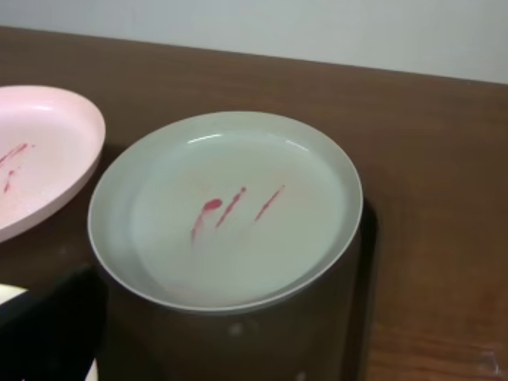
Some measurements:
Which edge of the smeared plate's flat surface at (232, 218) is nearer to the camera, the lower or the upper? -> the lower edge
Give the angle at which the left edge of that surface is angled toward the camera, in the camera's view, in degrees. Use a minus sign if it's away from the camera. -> -7
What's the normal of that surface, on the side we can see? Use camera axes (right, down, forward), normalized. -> [-0.06, -0.66, -0.75]
